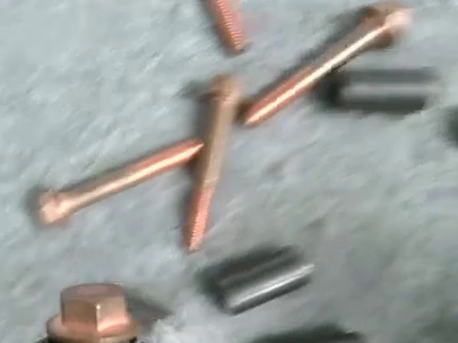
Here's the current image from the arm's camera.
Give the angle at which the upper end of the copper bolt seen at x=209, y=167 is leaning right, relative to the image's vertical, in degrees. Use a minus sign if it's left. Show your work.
Ends: upper x=232, y=75; lower x=188, y=250
Result: 14
